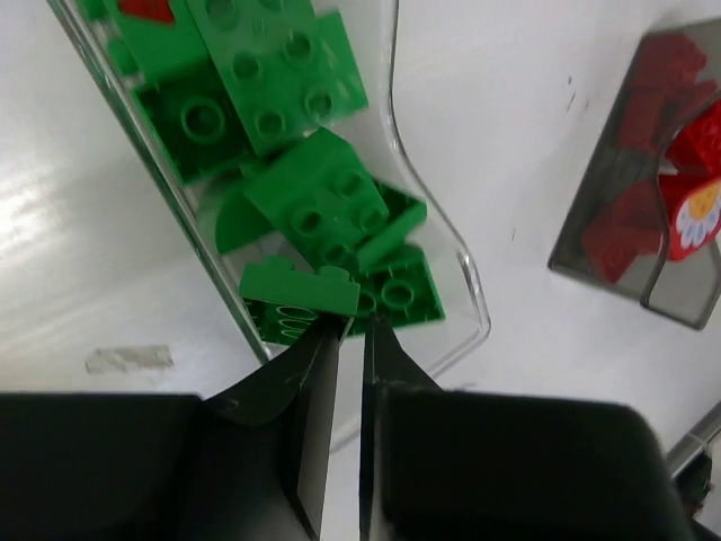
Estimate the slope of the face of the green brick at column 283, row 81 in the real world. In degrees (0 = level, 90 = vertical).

13°

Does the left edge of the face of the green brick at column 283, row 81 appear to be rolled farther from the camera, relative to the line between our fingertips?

no

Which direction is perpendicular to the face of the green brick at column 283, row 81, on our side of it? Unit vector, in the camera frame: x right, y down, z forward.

(0.27, 0.28, -0.92)

